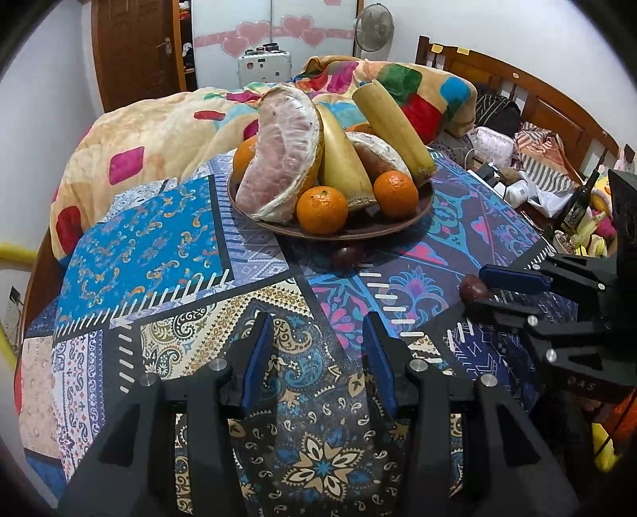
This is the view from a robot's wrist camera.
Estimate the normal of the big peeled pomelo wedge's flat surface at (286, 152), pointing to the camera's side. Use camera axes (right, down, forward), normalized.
[-0.19, -0.01, -0.98]

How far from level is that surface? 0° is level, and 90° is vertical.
42°

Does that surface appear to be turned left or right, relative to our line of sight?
Left

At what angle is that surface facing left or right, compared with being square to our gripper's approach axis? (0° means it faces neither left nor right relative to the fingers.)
12° left

